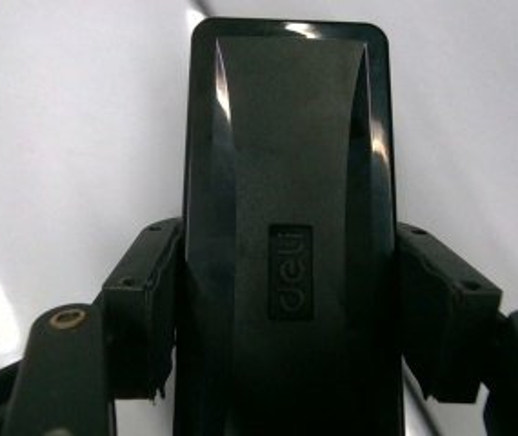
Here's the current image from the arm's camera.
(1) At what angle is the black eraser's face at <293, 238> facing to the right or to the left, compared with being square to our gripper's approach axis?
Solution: 1 degree to the right
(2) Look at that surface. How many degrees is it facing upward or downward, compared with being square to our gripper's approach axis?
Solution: 26 degrees upward
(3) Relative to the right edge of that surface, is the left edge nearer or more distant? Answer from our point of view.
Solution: nearer
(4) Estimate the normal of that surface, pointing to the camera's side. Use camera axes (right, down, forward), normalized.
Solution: [0.07, -0.15, -0.99]
